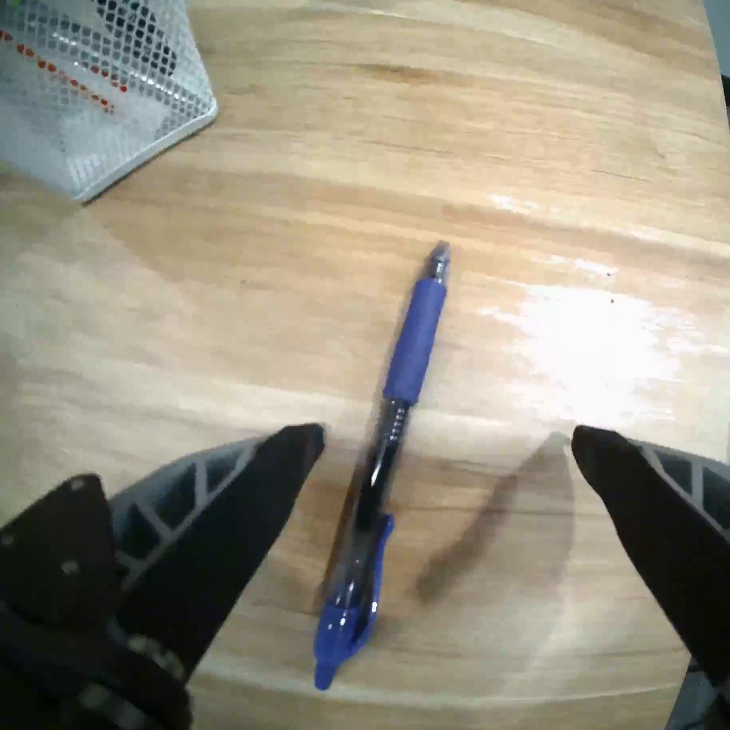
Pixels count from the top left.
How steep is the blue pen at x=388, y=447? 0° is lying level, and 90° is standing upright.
4 deg
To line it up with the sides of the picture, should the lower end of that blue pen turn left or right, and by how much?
turn it right by 14 deg
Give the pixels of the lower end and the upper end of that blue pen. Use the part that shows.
x=329, y=691 and x=442, y=241
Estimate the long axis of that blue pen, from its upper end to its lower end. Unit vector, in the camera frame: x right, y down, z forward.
x=-0.26, y=0.96, z=-0.05
